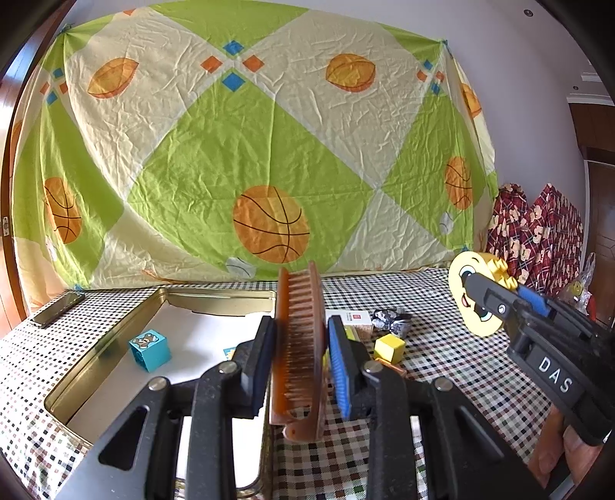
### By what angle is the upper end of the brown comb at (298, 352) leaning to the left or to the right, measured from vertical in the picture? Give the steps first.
Ends: upper (300, 261); lower (296, 442)
Result: 1 degree right

